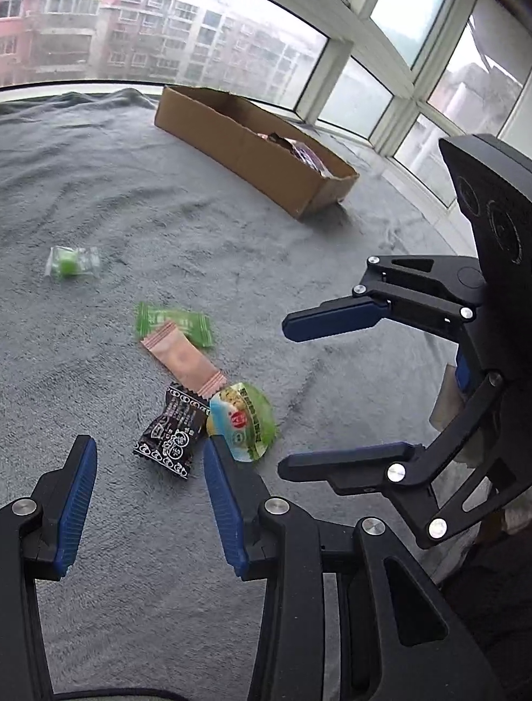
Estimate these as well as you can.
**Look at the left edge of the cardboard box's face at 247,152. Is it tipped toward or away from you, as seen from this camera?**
Away from me.

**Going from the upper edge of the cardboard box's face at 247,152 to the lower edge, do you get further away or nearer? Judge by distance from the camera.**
Further away.

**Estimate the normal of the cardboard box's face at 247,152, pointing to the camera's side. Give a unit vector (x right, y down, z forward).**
(-0.55, 0.52, -0.66)

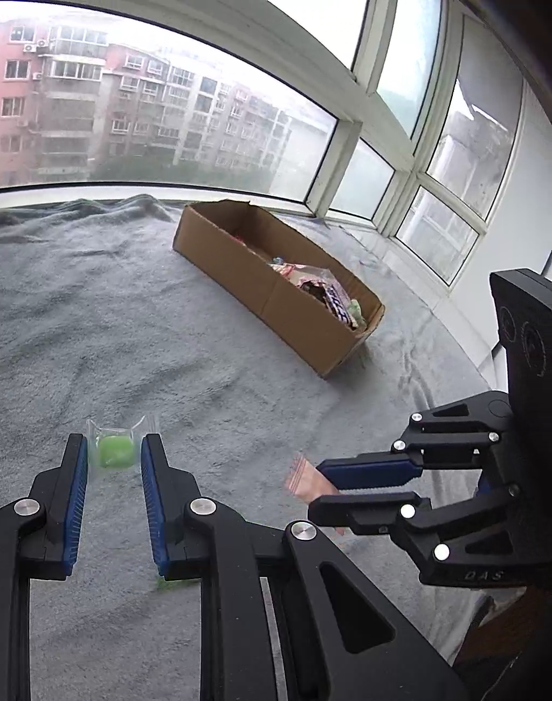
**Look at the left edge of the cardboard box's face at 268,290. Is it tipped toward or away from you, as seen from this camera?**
Away from me.

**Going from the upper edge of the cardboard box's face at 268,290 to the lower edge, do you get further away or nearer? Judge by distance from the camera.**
Further away.

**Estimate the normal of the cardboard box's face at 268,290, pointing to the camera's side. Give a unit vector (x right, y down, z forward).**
(-0.50, 0.39, -0.77)

